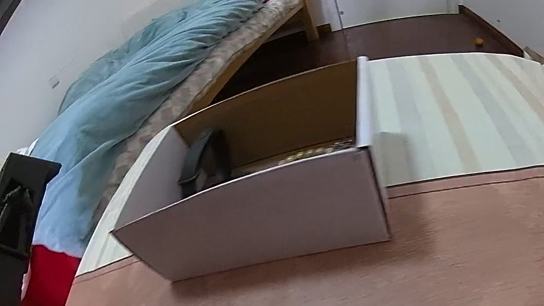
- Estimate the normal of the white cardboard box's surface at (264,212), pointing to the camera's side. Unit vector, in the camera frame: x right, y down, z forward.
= (-0.16, 0.61, -0.77)
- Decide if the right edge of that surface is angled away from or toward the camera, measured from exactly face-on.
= toward
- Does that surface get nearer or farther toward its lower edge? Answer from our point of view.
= farther
